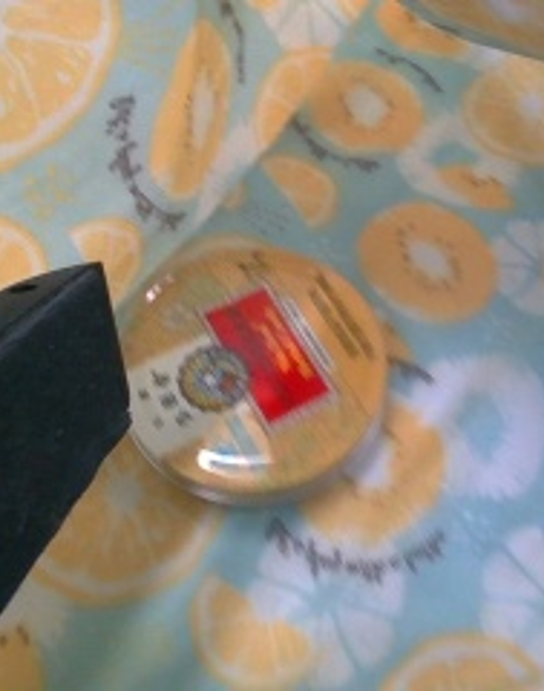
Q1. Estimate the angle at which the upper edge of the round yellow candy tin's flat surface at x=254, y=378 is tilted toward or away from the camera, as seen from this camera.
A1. away from the camera by 23°

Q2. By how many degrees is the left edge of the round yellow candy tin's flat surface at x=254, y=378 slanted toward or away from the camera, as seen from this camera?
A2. away from the camera by 2°

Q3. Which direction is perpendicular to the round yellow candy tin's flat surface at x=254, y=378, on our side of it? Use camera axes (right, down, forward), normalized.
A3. x=-0.01, y=-0.44, z=-0.90

